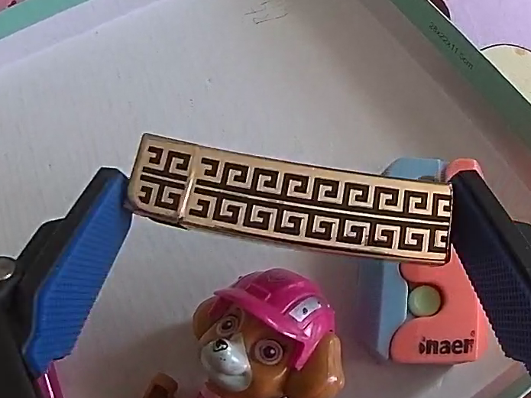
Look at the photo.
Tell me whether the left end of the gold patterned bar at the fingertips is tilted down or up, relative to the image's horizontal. Up
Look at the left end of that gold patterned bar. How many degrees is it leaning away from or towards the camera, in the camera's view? 2 deg away
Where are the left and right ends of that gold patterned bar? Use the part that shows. (131, 169) and (452, 230)
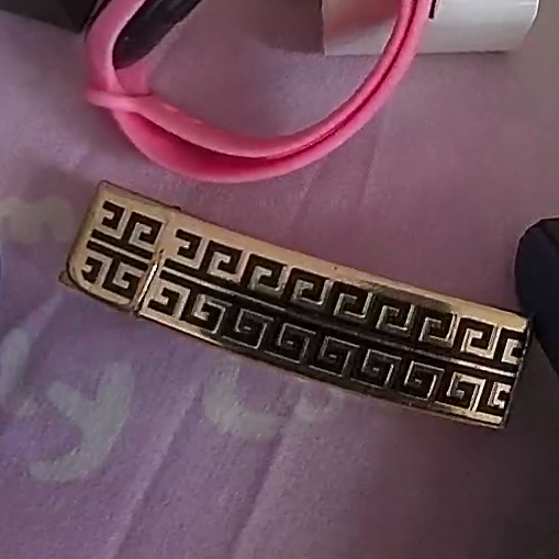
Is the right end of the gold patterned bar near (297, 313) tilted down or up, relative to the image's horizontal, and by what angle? 20 deg down
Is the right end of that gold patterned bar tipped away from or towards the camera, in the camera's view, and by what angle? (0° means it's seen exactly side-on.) 2 deg towards
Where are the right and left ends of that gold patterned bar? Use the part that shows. (518, 383) and (82, 224)
